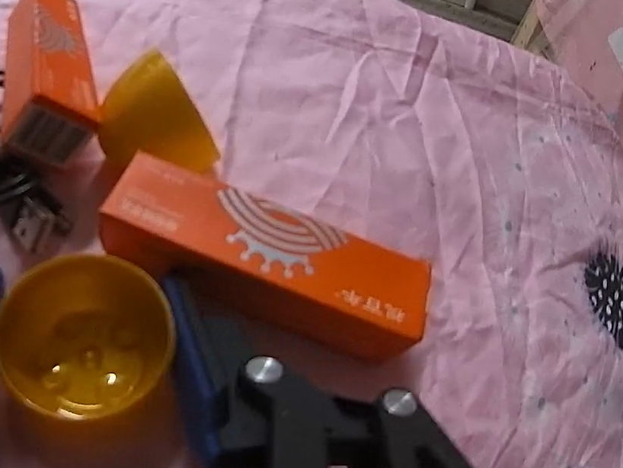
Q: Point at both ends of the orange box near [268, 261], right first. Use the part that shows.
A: [424, 331] and [109, 189]
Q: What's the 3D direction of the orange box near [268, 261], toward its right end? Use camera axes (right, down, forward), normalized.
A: x=0.91, y=0.40, z=0.12
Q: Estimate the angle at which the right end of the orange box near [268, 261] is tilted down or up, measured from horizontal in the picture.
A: 24° down
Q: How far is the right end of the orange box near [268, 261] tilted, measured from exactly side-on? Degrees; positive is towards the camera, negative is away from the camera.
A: -4
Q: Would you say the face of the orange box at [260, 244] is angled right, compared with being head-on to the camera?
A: yes
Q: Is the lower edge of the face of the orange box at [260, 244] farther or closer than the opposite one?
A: closer
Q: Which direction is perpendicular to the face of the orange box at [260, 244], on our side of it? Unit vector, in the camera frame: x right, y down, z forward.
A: x=0.33, y=-0.52, z=-0.79
